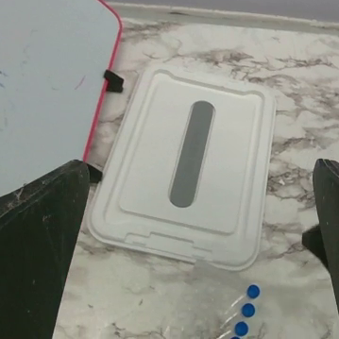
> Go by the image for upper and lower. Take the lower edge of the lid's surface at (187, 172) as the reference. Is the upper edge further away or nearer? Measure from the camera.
Further away.
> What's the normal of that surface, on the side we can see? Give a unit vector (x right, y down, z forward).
(0.05, -0.44, -0.90)
